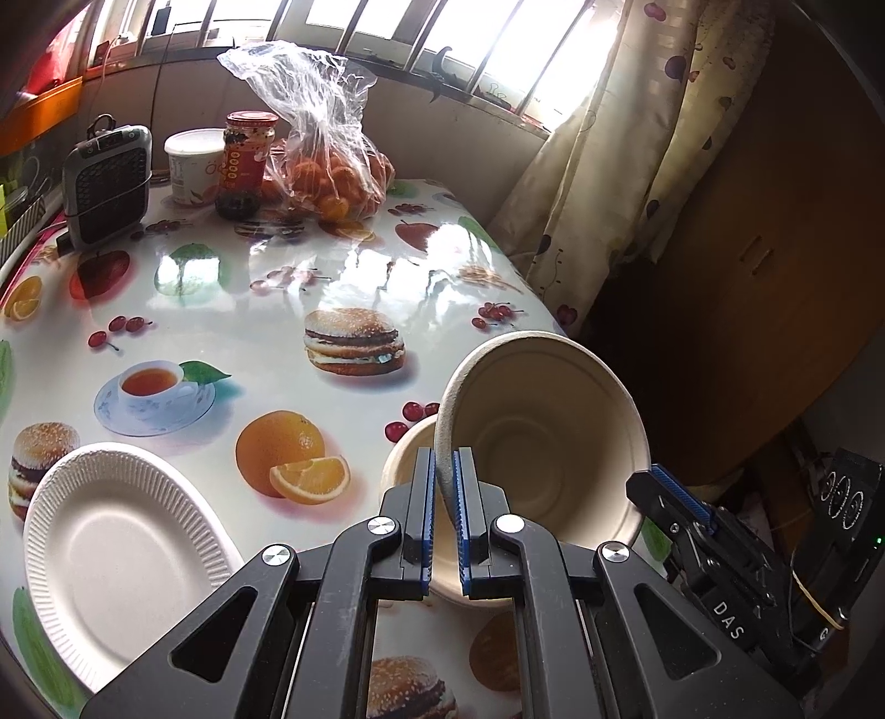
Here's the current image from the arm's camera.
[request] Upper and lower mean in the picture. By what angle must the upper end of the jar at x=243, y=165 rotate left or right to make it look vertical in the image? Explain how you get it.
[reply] Ends: upper x=256, y=110; lower x=234, y=220
Result: turn it left by 11 degrees
